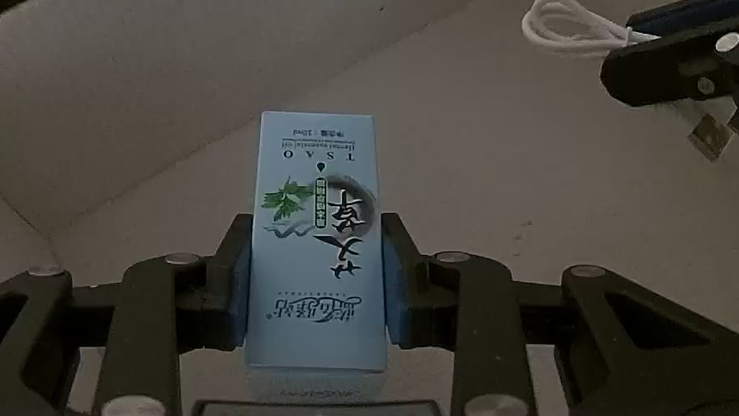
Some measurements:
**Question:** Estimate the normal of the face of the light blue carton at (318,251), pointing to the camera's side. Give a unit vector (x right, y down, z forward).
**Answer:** (0.05, -0.46, -0.89)

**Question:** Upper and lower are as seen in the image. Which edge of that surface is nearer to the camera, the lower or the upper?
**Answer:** the lower edge

